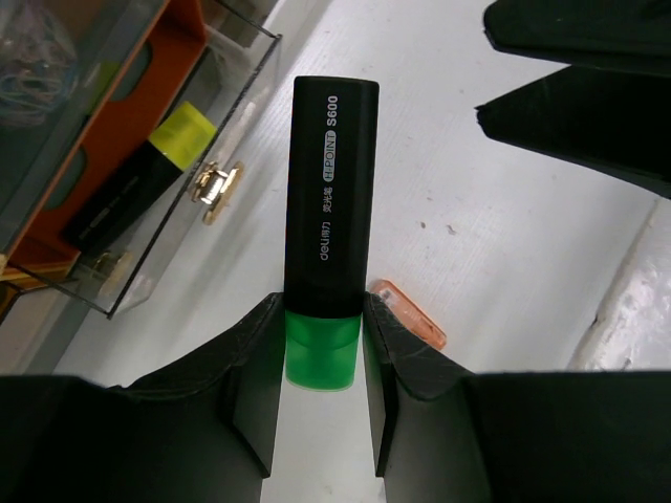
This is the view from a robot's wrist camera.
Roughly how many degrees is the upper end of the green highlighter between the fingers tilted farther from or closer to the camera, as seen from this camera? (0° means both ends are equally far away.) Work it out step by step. Ends: upper x=335, y=77; lower x=319, y=390
Axis, lower to upper (right, down, forward): x=0.05, y=-0.94, z=-0.33
Result: 20° closer
